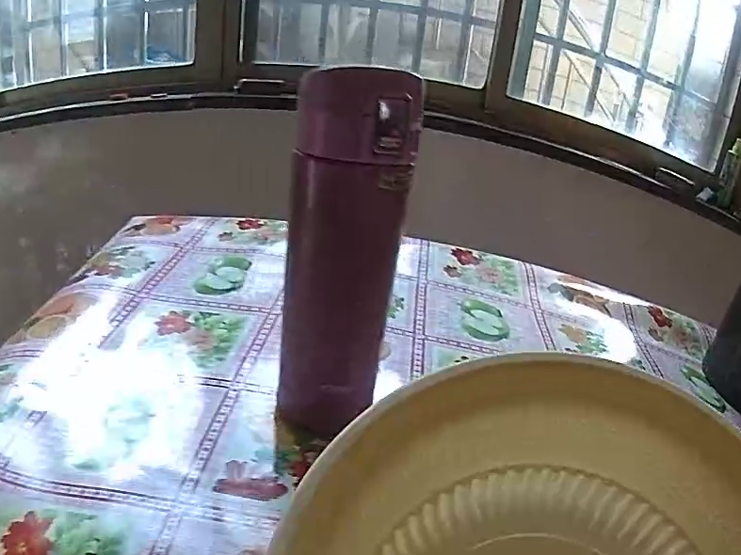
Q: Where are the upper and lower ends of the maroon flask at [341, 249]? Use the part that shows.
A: [362, 65] and [320, 437]
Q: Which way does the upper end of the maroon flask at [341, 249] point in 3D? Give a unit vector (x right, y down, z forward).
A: [0.14, -0.90, -0.41]
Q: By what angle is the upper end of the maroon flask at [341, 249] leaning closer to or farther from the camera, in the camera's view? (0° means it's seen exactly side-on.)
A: 24 degrees closer.
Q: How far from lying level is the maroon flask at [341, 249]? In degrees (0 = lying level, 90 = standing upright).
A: 88 degrees.
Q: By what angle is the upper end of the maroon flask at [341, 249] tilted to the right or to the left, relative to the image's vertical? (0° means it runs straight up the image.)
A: 6 degrees right.
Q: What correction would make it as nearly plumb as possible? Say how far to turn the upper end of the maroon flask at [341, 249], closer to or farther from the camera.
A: Turn it 2 degrees farther from the camera.
